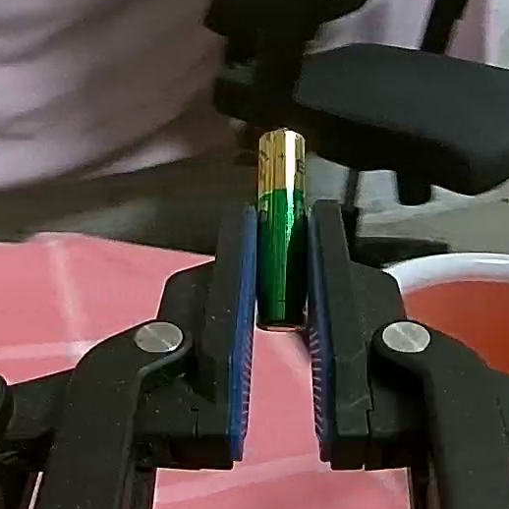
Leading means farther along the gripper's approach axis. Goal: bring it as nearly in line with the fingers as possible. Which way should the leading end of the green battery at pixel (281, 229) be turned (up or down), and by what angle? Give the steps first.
Ends: upper (278, 129); lower (283, 329)
Axis, lower to upper (right, down, forward): [0.00, -0.92, 0.39]
Fingers: [0.02, -0.55, 0.84]
Result: Turn it 34° down.
